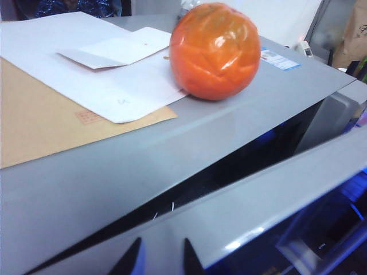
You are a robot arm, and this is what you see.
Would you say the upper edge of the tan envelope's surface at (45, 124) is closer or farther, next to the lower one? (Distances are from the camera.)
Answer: farther
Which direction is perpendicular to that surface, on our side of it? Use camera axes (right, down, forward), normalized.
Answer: x=0.17, y=-0.76, z=-0.63
